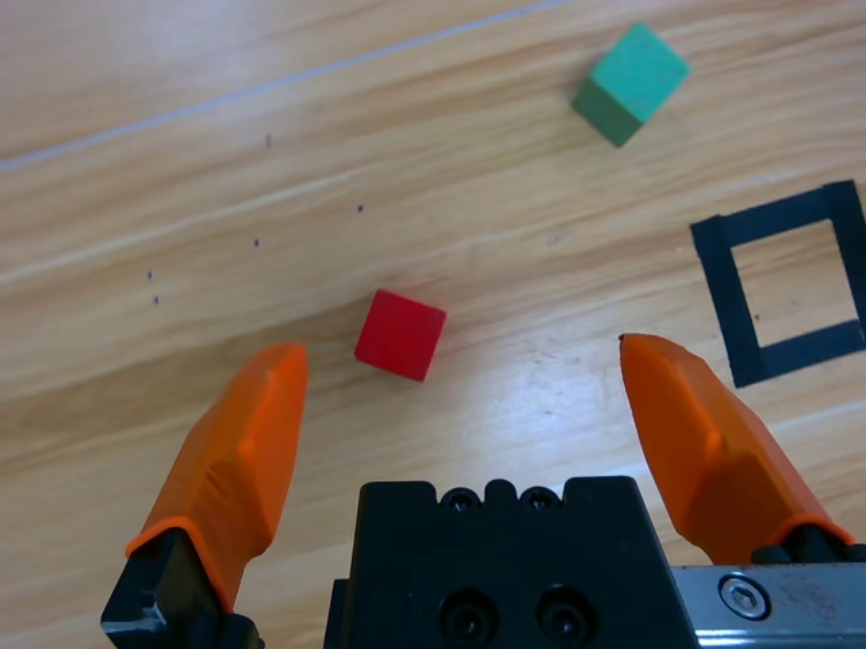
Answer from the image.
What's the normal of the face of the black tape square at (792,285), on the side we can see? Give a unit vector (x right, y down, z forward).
x=-0.02, y=-0.01, z=-1.00
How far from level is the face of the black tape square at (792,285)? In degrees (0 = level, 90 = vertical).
0 degrees
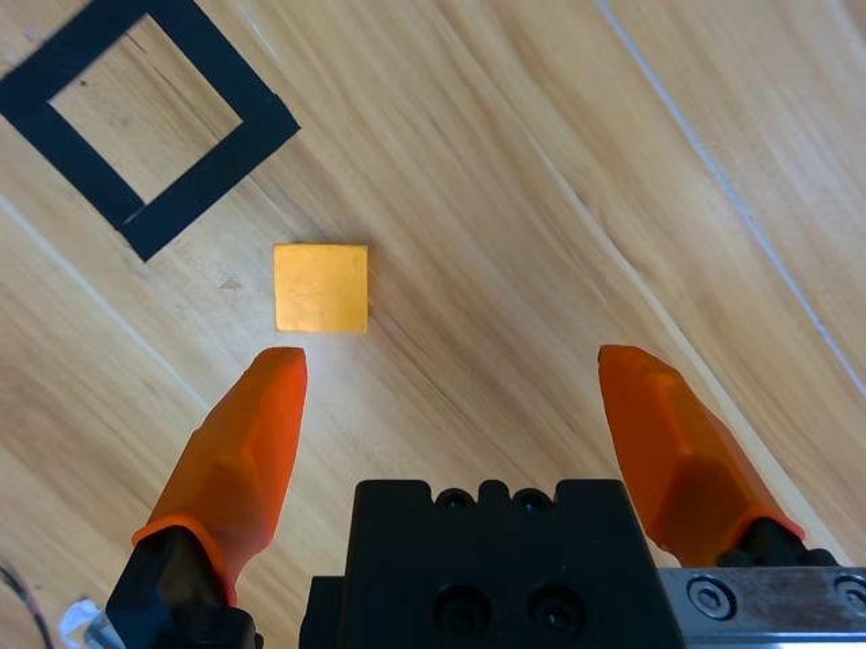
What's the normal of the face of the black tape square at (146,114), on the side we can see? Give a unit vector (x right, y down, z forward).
x=0.10, y=0.14, z=-0.99
